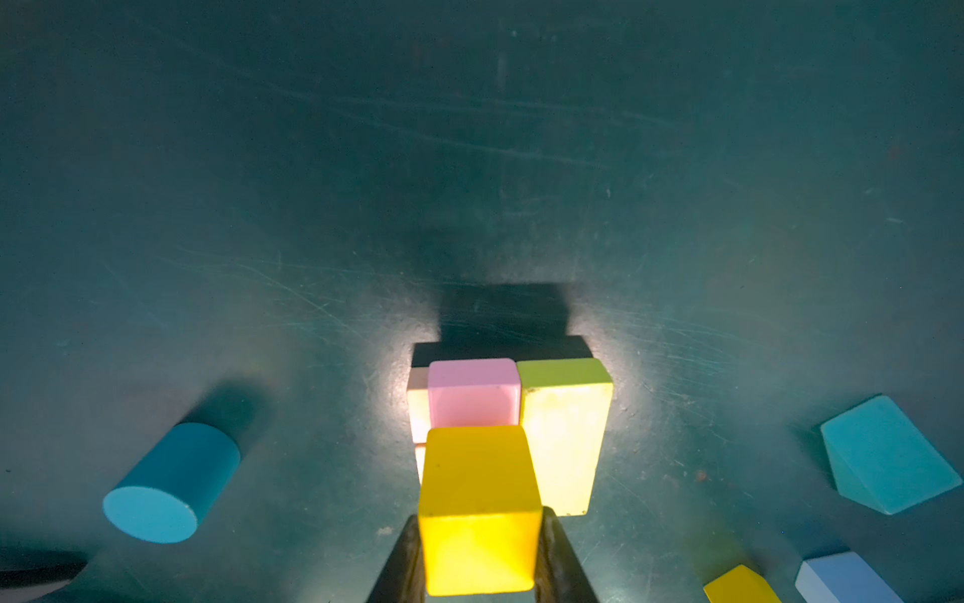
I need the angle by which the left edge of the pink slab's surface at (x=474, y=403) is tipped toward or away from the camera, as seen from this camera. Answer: 3 degrees toward the camera
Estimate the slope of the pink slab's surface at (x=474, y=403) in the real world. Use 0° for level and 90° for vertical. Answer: 10 degrees
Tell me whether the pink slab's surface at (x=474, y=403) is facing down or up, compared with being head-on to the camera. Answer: Down
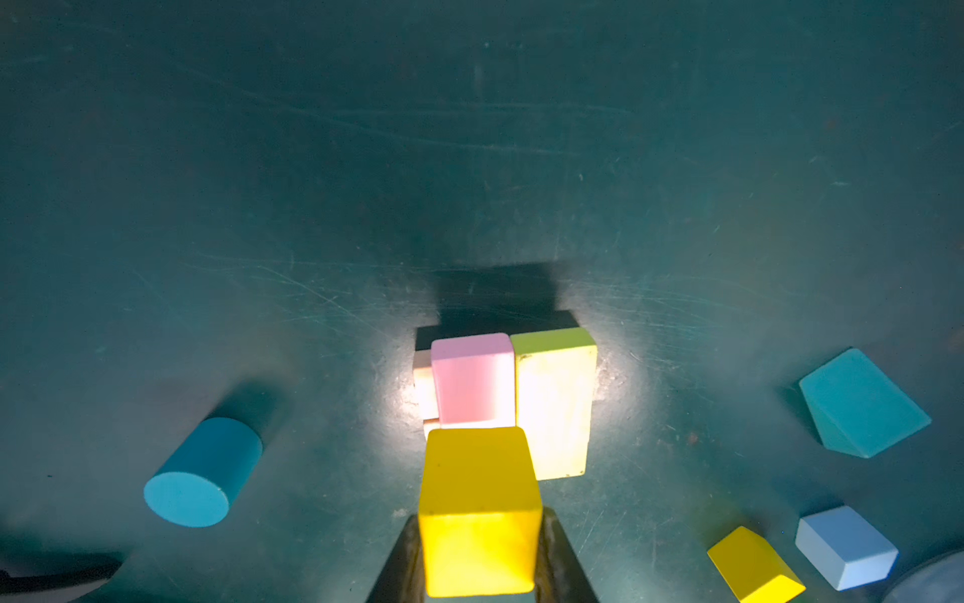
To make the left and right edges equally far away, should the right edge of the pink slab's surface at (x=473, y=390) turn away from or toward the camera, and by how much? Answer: Turn it 3 degrees toward the camera
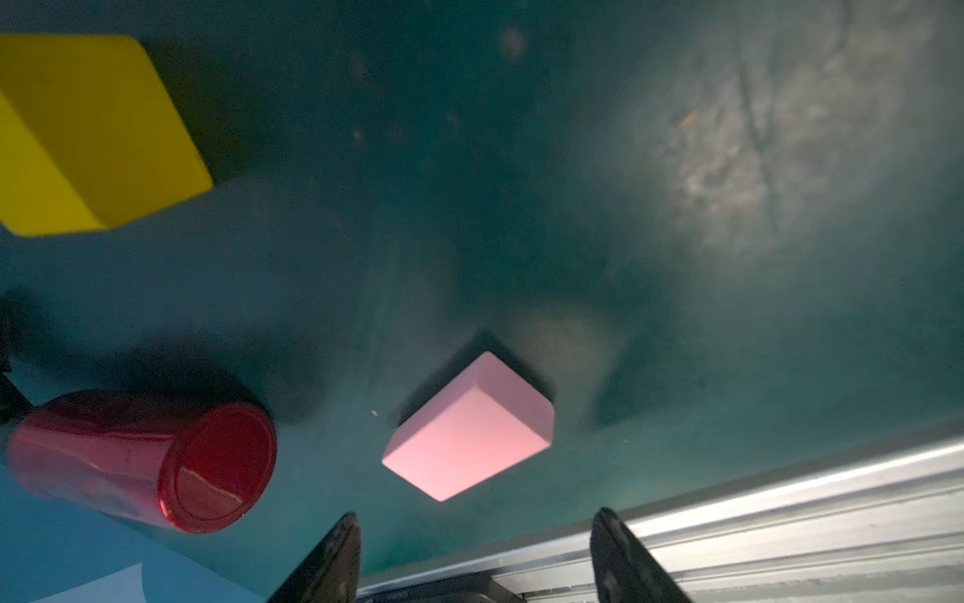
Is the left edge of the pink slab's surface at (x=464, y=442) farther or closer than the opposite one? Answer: Farther
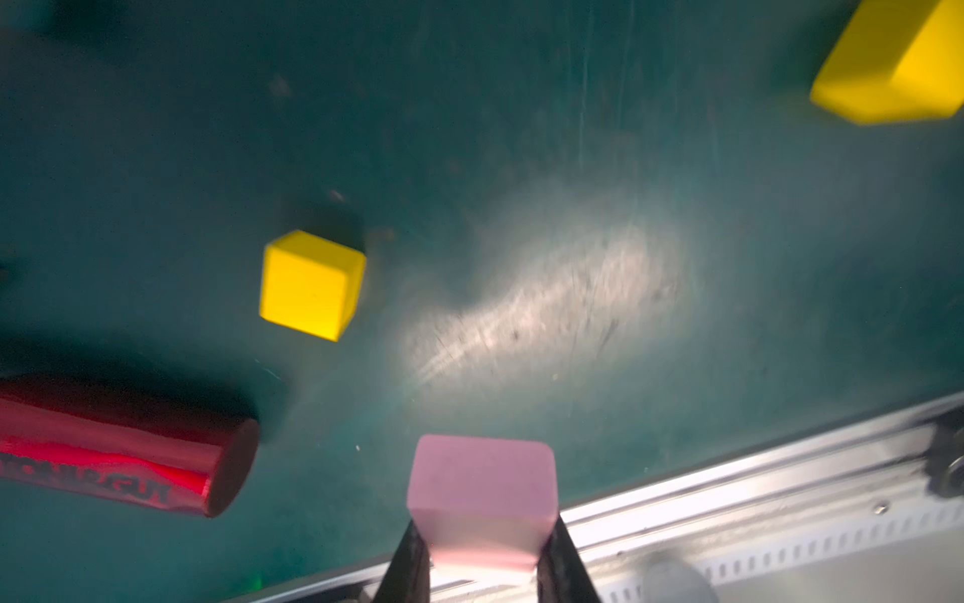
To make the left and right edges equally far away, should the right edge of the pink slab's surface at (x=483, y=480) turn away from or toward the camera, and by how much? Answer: Turn it 1 degree toward the camera
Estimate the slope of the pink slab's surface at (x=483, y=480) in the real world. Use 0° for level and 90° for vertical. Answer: 65 degrees
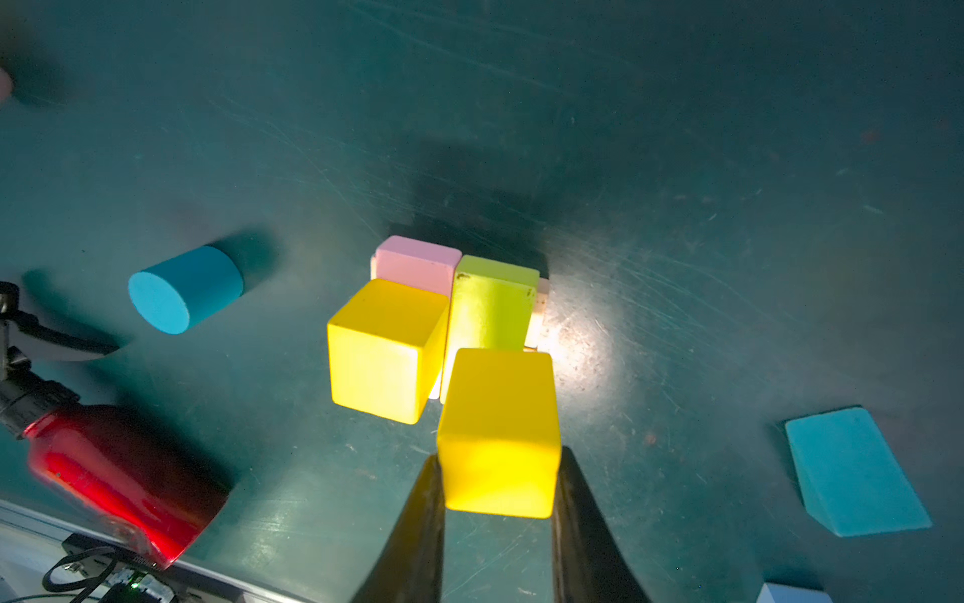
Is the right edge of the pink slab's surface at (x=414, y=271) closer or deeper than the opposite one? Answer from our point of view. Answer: Closer
